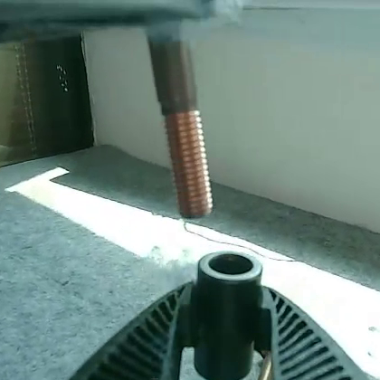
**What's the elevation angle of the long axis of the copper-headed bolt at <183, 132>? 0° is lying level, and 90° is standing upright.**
78°

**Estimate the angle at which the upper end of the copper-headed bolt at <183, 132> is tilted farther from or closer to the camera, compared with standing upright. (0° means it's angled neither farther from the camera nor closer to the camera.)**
9° farther

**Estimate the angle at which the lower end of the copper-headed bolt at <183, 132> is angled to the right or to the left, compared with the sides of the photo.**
9° right

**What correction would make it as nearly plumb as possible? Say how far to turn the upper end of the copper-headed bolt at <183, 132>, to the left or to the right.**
Turn it 7° right

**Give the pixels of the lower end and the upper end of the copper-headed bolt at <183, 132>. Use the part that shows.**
<196, 217> and <169, 38>

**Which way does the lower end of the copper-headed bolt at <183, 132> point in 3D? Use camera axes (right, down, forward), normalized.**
(0.14, 0.97, 0.22)

